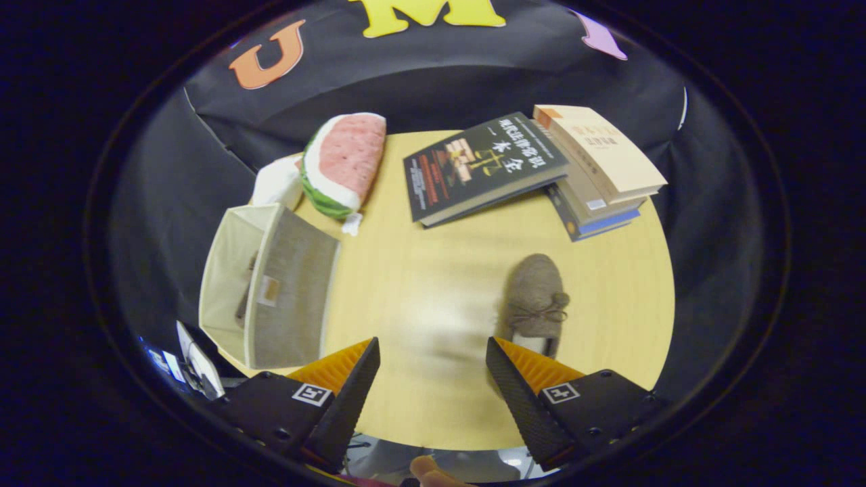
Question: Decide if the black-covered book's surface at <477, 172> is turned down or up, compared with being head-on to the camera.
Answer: up

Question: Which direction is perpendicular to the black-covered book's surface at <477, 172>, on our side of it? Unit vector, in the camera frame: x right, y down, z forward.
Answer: x=-0.49, y=-0.25, z=-0.83

